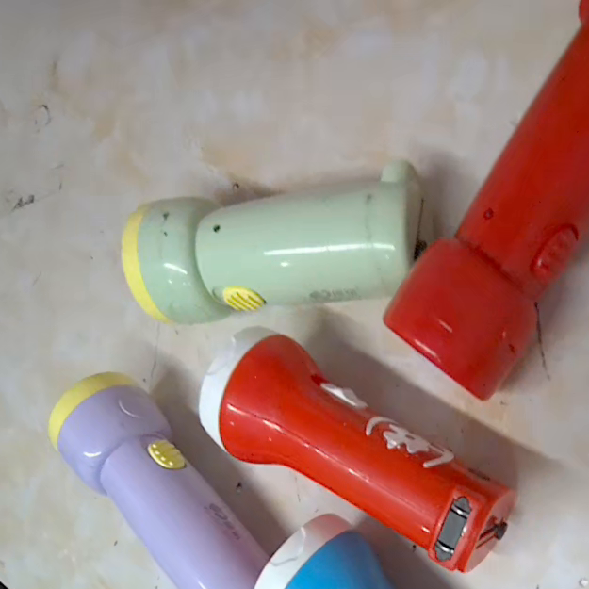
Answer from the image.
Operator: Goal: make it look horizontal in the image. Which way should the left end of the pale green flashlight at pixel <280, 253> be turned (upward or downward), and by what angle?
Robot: Turn it 8° up.
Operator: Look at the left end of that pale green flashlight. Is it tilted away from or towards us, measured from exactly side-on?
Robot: Away.
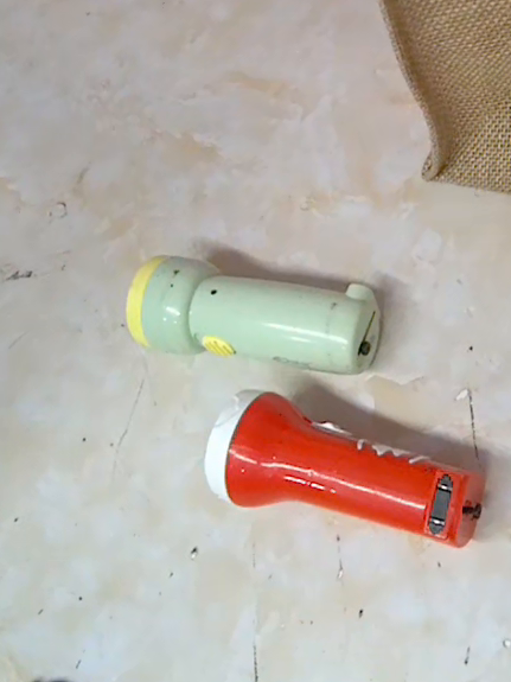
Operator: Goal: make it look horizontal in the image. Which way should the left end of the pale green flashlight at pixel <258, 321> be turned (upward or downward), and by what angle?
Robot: Turn it 10° down.
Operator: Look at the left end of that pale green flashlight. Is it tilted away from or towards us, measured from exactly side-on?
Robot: Away.
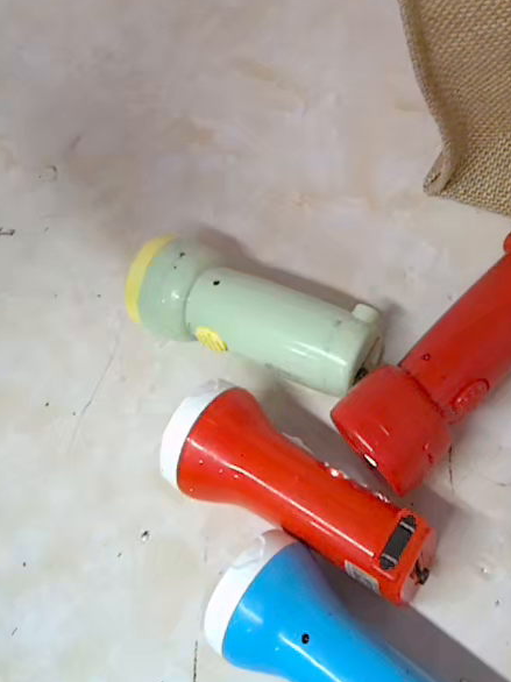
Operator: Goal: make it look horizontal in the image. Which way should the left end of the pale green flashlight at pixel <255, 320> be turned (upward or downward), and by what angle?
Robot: Turn it 21° down.
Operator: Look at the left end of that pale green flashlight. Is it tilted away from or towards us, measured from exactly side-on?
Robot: Away.
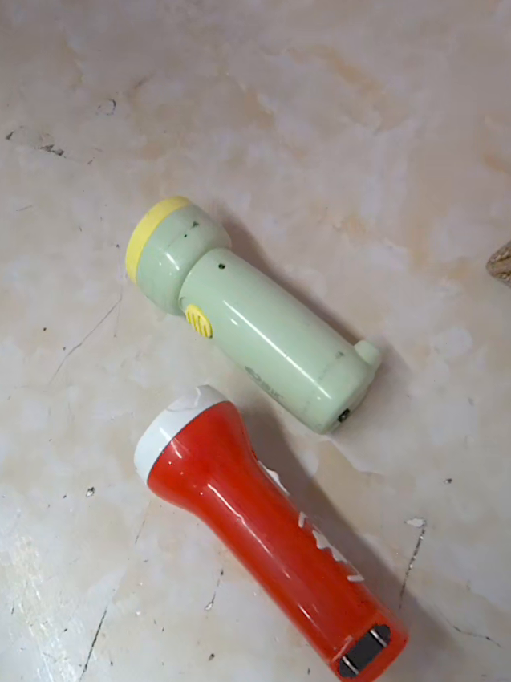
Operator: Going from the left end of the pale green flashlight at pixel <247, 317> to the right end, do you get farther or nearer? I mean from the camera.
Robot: Nearer.
